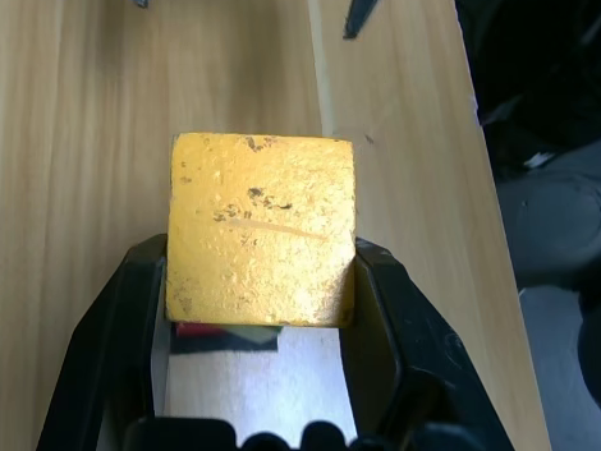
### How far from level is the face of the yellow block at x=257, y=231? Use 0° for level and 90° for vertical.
9°.

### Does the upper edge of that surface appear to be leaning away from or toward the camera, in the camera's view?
Away from the camera.

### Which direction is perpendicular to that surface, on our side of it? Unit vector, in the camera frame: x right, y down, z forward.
[0.18, -0.17, -0.97]

